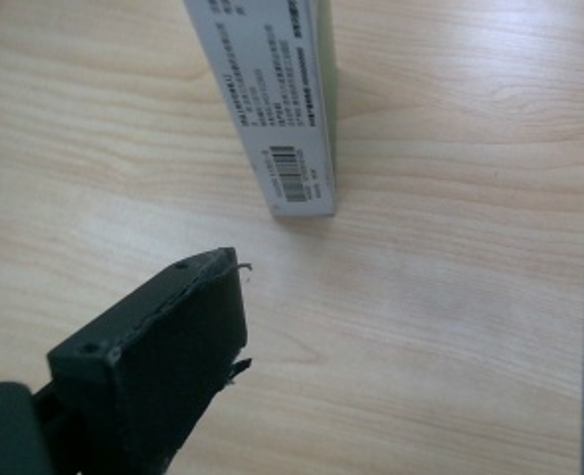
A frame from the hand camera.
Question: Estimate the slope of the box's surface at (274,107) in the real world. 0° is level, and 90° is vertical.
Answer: 89°.

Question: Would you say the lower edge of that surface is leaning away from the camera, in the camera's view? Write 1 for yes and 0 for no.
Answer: 1

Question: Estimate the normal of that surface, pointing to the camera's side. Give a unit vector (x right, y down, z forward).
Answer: [-0.04, 0.89, -0.46]

